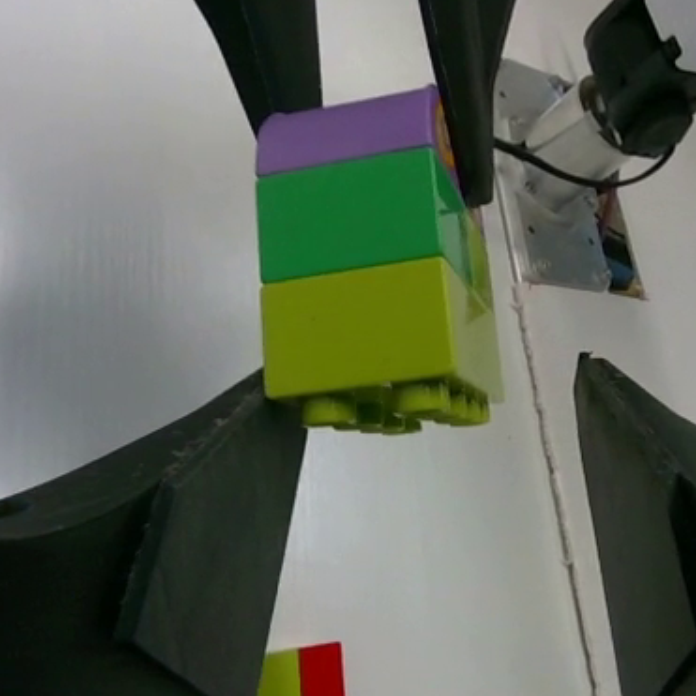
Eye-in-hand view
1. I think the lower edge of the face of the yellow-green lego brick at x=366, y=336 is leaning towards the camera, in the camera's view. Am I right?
yes
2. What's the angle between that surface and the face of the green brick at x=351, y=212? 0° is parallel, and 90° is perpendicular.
2 degrees
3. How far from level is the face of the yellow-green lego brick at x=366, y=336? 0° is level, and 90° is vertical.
47 degrees
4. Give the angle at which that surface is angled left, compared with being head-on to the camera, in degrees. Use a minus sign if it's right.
19
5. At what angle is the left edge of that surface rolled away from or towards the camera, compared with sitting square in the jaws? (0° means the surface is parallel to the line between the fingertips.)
11 degrees away from the camera
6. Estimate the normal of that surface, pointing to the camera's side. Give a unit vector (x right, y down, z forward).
x=-0.34, y=-0.18, z=-0.92
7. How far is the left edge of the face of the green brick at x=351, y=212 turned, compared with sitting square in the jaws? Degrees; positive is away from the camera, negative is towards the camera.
10
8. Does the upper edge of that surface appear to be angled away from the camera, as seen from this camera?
yes
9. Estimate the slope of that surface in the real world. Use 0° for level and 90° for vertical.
46 degrees
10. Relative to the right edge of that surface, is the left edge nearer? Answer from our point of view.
no
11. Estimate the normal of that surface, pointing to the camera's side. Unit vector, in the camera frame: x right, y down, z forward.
x=-0.34, y=-0.21, z=-0.92
